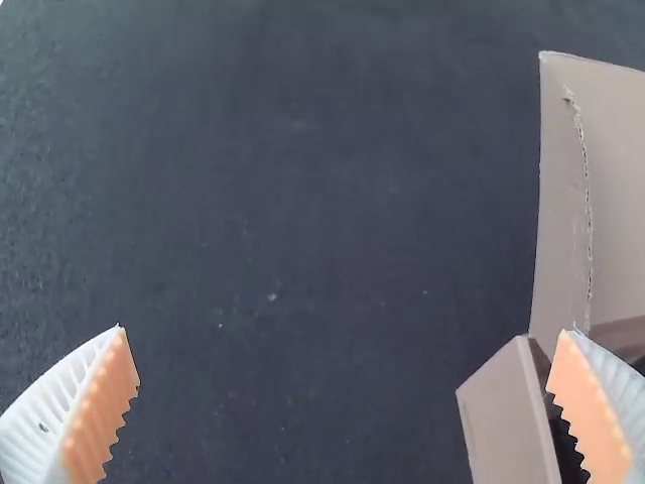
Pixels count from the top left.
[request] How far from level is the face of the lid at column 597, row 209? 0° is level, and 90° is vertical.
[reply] 41°
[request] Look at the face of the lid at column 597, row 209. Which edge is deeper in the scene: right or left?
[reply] right
